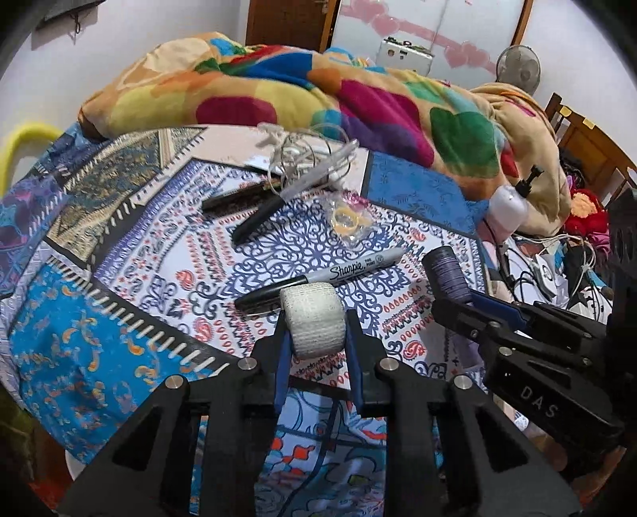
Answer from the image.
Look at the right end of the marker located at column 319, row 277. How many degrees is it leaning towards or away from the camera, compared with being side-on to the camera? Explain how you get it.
Ends: right column 404, row 251; left column 233, row 301
Axis, left to right (right, down, forward): [0.91, -0.25, 0.34]
Result: Away from the camera by 22°.
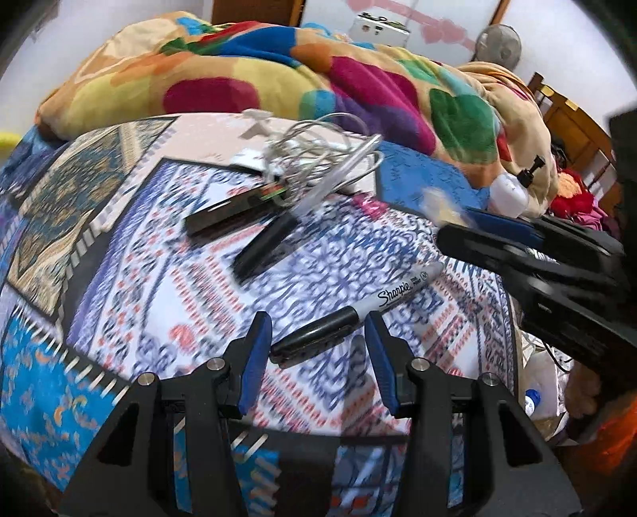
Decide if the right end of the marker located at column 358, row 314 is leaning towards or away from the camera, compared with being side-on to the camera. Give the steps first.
Ends: right column 442, row 262; left column 269, row 360
Axis, left to right (right, down, forward): [0.85, -0.35, 0.39]
Result: Away from the camera.
